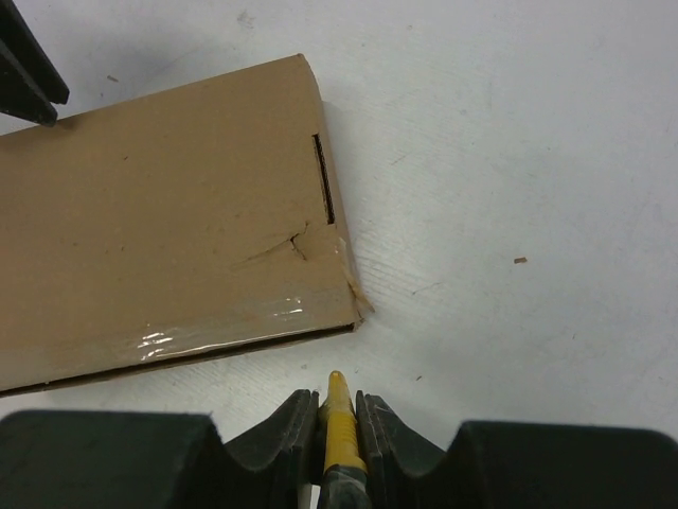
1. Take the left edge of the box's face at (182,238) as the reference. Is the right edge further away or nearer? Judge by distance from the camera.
nearer
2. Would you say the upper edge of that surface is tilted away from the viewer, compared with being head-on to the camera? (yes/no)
yes
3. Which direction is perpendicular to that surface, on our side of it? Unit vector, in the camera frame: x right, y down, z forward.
[-0.14, -0.12, -0.98]
